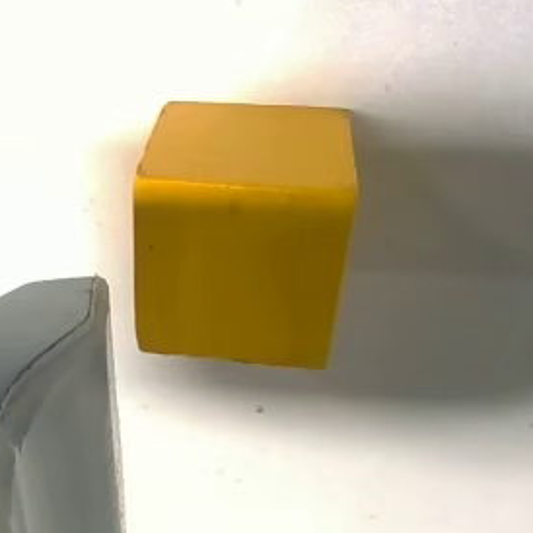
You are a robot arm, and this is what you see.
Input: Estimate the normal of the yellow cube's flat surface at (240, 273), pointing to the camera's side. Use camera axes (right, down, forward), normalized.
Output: (-0.05, 0.50, -0.86)
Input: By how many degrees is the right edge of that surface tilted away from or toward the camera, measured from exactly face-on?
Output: toward by 5°
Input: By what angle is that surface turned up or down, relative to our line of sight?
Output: down by 31°
